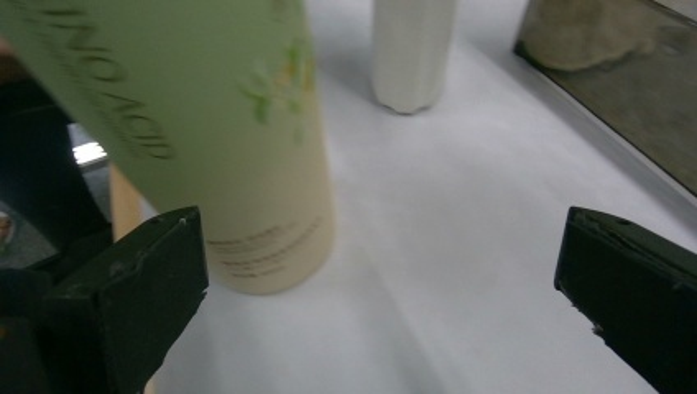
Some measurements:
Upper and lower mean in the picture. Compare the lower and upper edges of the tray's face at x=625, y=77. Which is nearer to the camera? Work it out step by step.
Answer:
Normal (right, down, forward): [-0.93, 0.34, -0.15]
Result: upper
